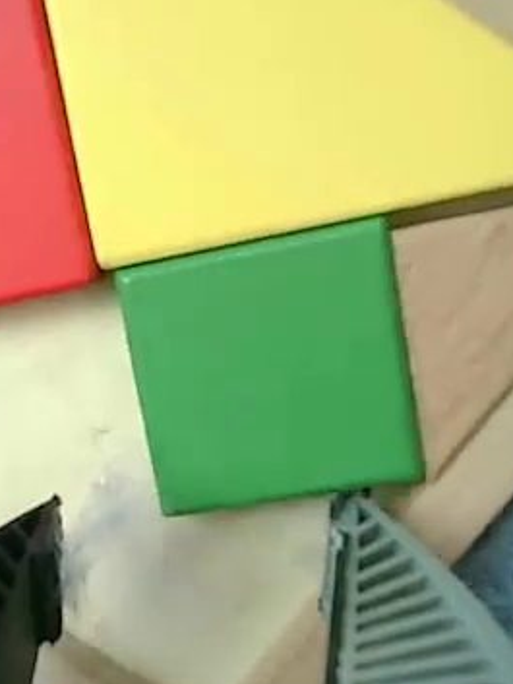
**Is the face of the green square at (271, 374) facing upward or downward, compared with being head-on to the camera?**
Downward

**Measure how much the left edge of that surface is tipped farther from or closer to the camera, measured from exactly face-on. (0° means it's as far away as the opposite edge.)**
2 degrees closer to the camera

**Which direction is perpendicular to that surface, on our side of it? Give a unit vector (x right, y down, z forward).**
x=0.02, y=0.15, z=-0.99

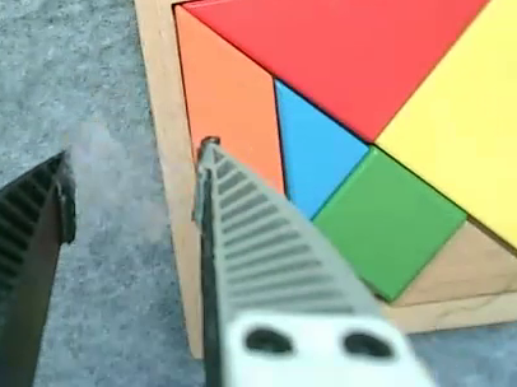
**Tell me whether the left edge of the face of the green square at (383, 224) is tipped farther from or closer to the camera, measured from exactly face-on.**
Closer to the camera

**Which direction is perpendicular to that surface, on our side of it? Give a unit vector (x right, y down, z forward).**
x=0.20, y=0.34, z=-0.92

